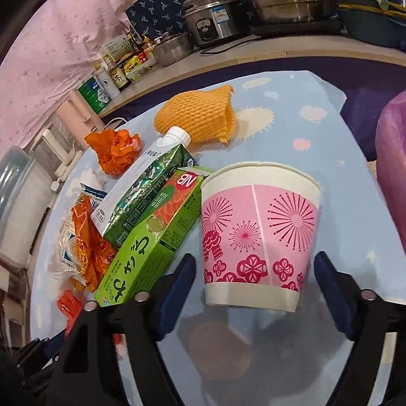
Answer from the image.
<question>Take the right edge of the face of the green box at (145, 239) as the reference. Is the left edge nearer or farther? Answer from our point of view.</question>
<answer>farther</answer>
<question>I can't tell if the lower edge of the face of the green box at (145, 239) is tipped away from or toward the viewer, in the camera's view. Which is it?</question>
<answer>toward</answer>
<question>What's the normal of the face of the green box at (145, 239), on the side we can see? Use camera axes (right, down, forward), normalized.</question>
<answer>[-0.45, -0.54, -0.71]</answer>
